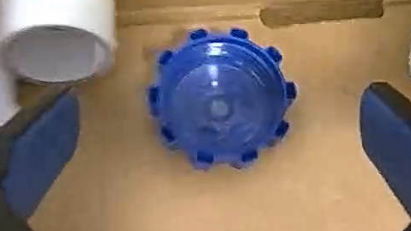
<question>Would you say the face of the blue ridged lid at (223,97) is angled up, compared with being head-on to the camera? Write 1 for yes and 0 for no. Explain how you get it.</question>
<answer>Normal (right, down, forward): (0.10, -0.19, -0.98)
Result: 1</answer>
